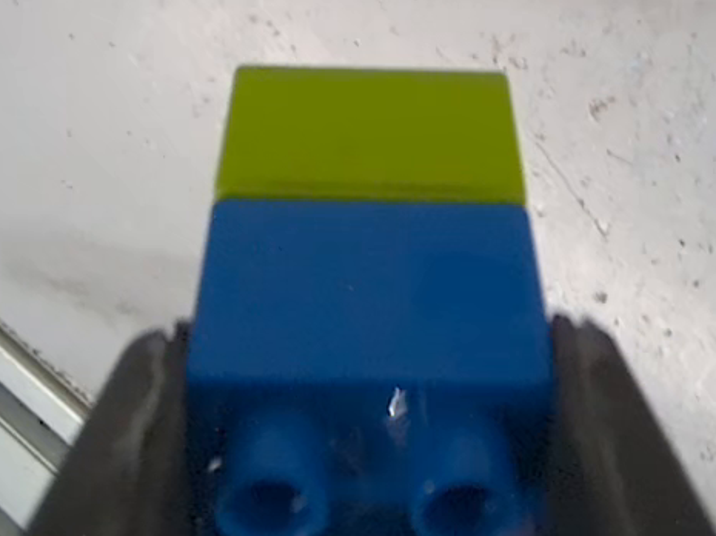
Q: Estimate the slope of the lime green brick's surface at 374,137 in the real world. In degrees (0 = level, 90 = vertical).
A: 65°.
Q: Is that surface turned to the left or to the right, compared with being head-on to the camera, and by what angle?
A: 0°.
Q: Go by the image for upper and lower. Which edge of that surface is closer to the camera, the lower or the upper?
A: Lower.
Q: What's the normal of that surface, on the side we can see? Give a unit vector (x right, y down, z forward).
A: x=0.00, y=-0.67, z=-0.74
